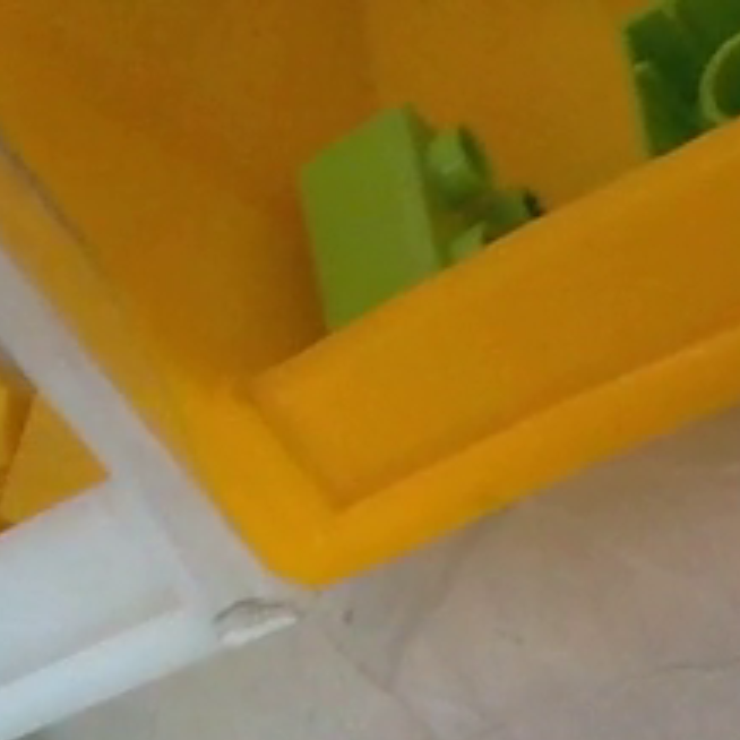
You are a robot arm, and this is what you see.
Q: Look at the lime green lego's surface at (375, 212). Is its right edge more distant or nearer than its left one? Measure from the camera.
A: Nearer.
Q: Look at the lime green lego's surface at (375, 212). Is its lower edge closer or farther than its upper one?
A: Closer.
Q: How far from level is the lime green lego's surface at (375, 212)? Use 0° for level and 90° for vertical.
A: 3 degrees.
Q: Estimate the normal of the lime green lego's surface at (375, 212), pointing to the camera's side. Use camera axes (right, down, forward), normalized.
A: x=-0.62, y=-0.32, z=-0.71
